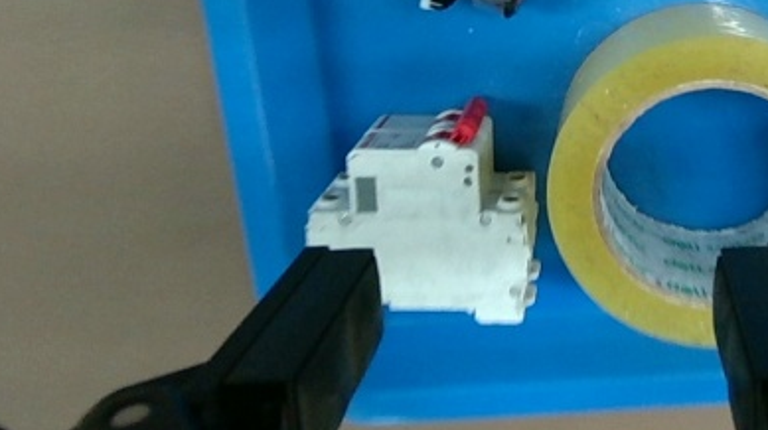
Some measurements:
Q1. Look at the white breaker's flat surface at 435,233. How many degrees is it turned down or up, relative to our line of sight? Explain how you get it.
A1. Normal (right, down, forward): x=-0.20, y=0.40, z=-0.89
Result: 26° down

